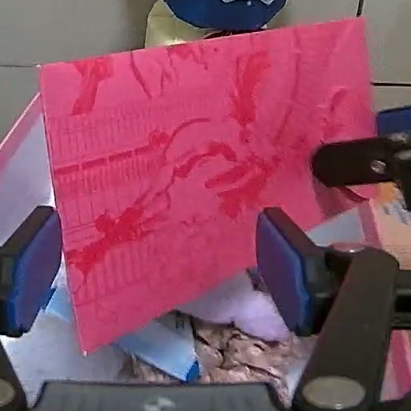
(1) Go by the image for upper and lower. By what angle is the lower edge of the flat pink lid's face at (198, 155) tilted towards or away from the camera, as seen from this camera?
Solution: 0 degrees
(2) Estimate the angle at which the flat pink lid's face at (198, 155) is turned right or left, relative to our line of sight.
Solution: 37 degrees right
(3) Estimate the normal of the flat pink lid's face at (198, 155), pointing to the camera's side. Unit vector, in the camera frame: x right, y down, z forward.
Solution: x=0.61, y=0.07, z=-0.79
